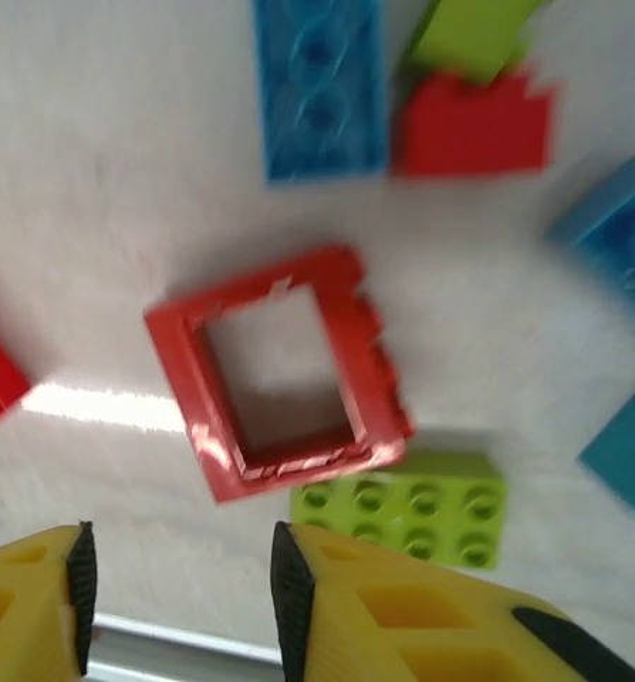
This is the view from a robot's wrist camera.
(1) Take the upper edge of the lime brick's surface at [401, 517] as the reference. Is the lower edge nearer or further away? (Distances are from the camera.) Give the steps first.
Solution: Normal (right, down, forward): [0.01, 0.15, -0.99]
Result: Further away
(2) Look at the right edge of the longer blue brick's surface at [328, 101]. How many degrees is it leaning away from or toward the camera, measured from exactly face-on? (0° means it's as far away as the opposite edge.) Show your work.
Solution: Normal (right, down, forward): [-0.03, 0.27, -0.96]
Result: 1 degree toward
